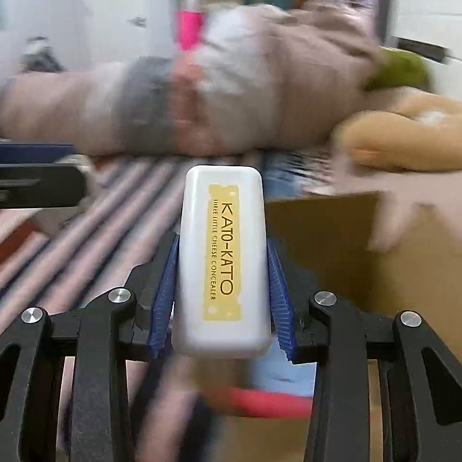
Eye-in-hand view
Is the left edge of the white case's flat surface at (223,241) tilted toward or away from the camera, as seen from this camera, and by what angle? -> 0°
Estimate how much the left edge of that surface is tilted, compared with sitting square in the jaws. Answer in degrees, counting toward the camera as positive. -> -1
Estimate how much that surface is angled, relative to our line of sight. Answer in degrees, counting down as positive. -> -24
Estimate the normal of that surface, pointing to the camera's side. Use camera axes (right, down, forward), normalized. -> x=0.02, y=-0.45, z=-0.90
